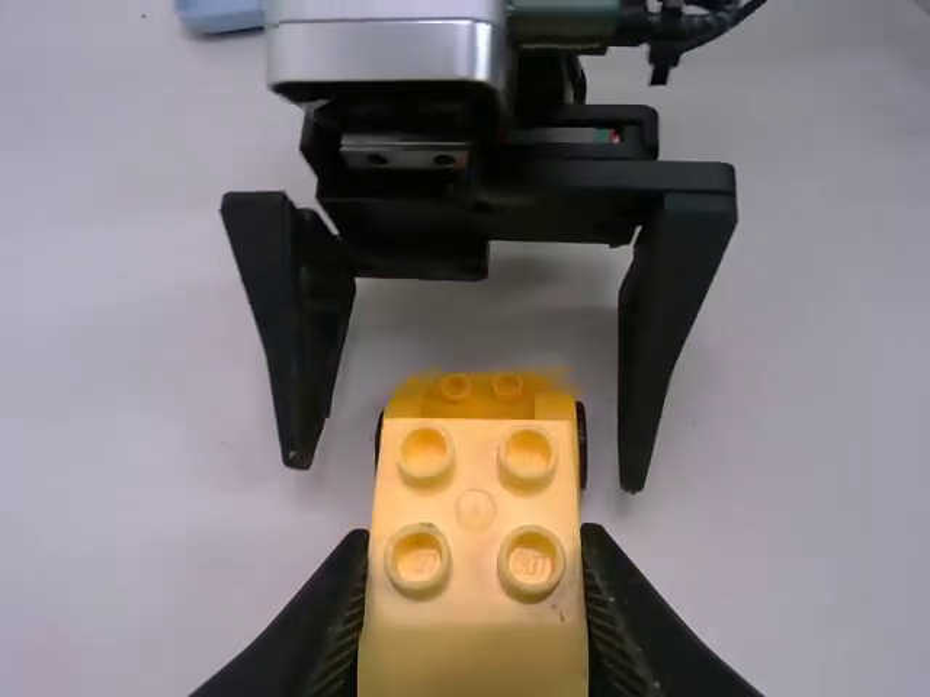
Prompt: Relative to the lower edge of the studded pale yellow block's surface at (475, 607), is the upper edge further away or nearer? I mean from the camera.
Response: further away

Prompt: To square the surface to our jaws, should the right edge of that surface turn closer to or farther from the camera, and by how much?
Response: turn it 1 deg closer to the camera

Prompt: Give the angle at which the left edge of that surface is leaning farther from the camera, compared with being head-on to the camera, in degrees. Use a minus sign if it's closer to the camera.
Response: 0

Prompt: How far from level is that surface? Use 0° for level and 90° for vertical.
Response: 6 deg

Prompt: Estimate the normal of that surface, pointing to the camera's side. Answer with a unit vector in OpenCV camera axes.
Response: x=-0.01, y=-0.56, z=-0.83

